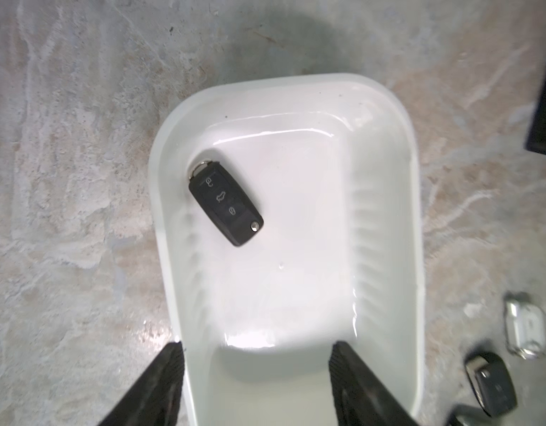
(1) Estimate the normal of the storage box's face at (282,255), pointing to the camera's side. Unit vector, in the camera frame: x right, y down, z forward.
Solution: x=0.14, y=0.12, z=-0.98
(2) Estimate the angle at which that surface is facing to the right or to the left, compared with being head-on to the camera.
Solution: 10° to the right.
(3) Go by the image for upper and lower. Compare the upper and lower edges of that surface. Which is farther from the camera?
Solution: The lower edge.
